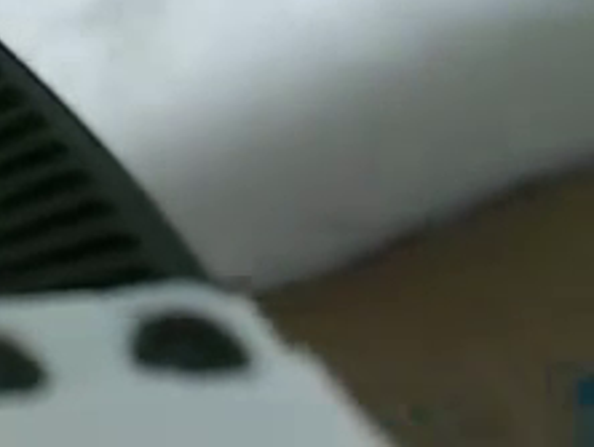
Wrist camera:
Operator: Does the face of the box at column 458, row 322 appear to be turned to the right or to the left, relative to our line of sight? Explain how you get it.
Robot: Normal (right, down, forward): (-0.32, -0.57, -0.76)
Result: to the left
